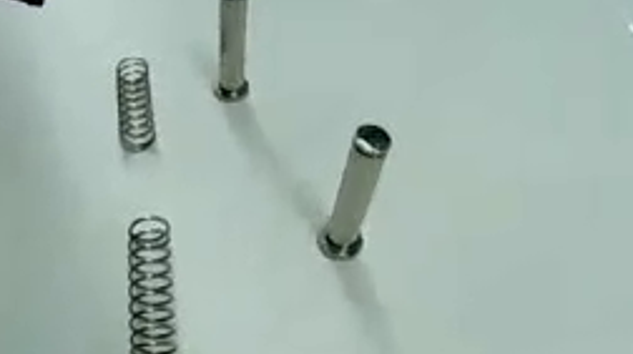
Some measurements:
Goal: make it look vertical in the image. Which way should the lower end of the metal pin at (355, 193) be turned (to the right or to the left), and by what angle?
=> Turn it 17° right
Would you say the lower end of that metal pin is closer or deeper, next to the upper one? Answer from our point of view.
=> Deeper
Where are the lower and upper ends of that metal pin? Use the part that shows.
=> (334, 260) and (375, 125)
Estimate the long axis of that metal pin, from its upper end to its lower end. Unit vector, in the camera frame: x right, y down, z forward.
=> [-0.13, 0.64, 0.76]
